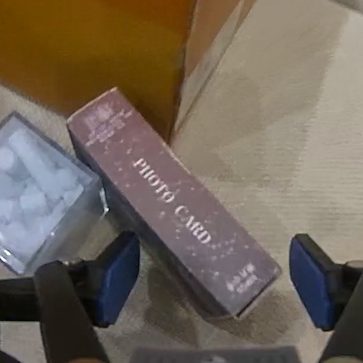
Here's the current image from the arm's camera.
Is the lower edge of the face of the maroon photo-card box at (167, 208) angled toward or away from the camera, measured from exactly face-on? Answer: Toward
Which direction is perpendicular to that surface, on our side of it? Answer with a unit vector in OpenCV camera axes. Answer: [0.07, -0.32, -0.95]
